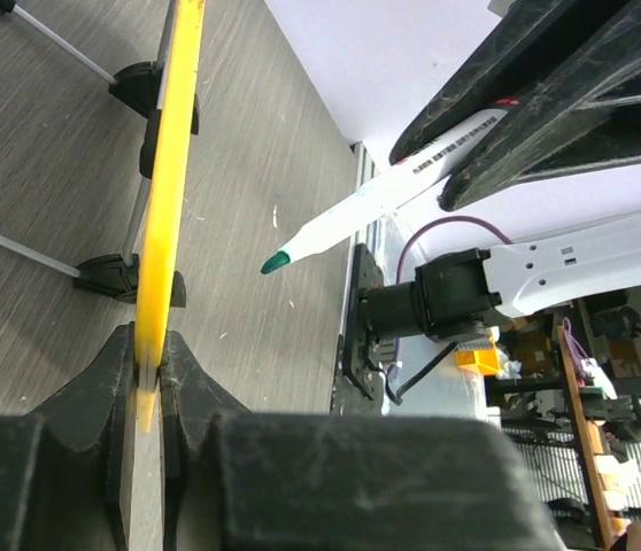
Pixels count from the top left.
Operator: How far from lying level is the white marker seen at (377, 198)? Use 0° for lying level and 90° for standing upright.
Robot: 38°.
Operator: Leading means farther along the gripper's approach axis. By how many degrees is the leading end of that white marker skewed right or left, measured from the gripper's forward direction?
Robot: Right by 59°.
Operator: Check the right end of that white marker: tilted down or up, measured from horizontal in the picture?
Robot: Up.
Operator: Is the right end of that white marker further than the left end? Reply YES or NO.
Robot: YES
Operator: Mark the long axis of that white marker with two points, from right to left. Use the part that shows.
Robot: (519, 104) and (263, 273)
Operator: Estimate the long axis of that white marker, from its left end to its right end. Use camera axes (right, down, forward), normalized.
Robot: x=0.74, y=-0.53, z=0.42
